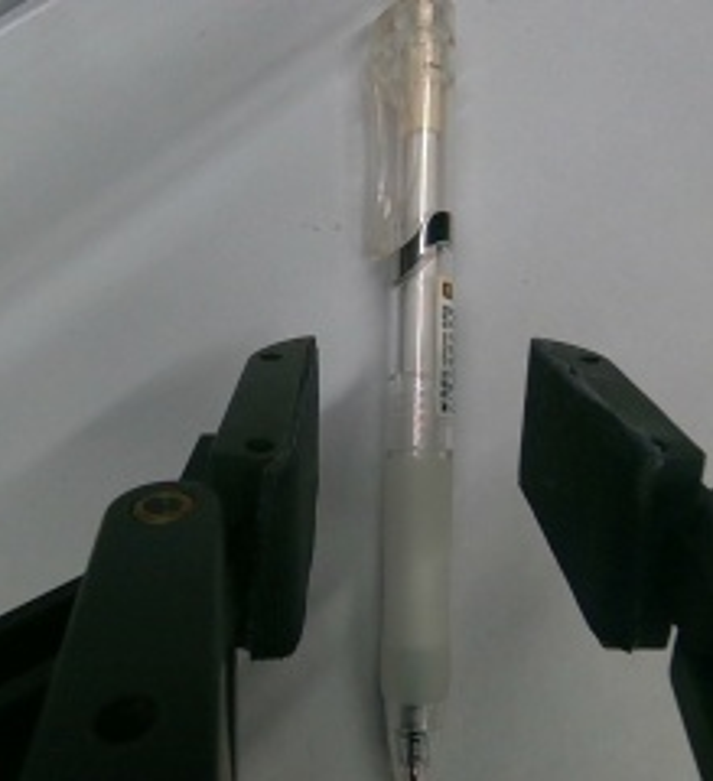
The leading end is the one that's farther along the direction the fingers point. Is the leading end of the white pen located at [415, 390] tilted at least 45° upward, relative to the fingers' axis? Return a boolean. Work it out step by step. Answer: Ends: upper [413, 1]; lower [417, 779]
Axis, lower to upper (right, down, forward): x=0.01, y=-0.98, z=0.19
Fingers: x=0.02, y=-0.30, z=0.95
Result: true
